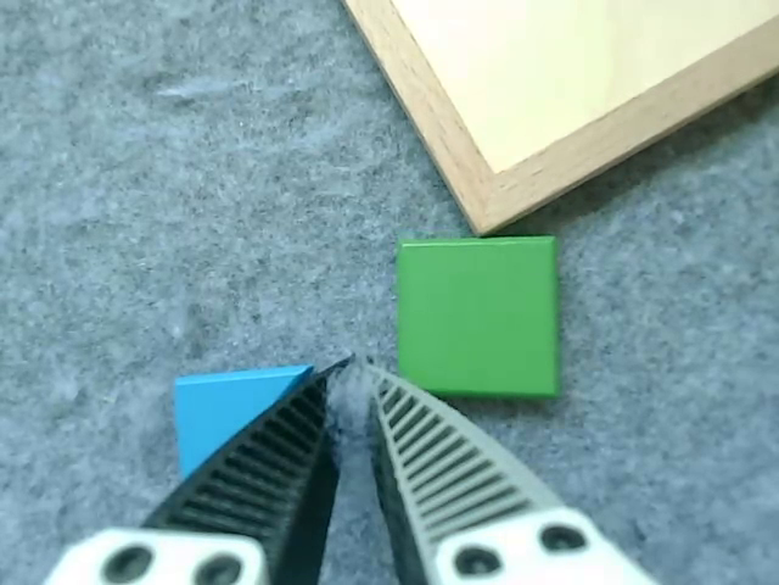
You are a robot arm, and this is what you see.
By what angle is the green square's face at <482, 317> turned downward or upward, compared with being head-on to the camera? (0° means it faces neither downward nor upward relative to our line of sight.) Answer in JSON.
{"direction": "up", "degrees": 2}

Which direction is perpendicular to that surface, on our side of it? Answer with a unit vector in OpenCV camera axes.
(-0.18, -0.07, -0.98)

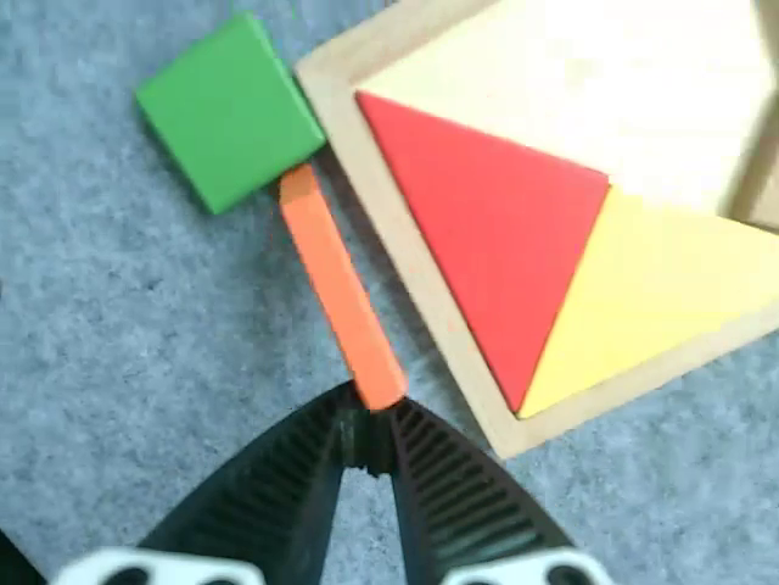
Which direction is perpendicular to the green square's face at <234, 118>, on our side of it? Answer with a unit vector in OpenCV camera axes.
(0.01, 0.23, -0.97)

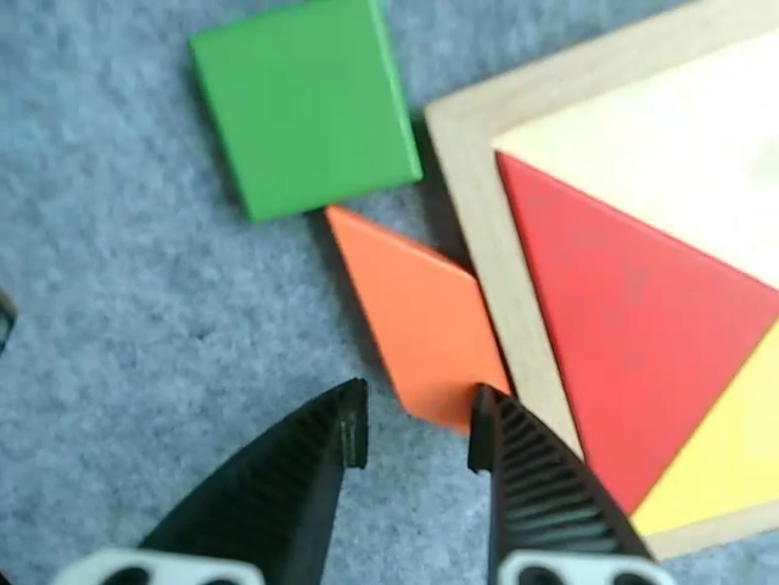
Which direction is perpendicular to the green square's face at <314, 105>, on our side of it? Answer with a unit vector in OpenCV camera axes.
(-0.03, 0.35, -0.94)

